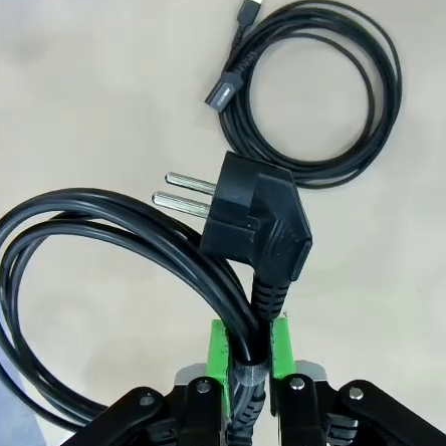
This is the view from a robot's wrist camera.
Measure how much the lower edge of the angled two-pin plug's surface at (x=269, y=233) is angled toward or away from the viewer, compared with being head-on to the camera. Away from the viewer by 22°.
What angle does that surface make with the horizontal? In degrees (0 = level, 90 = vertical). 7°.
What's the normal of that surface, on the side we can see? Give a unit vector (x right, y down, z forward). [-0.12, 0.35, -0.93]
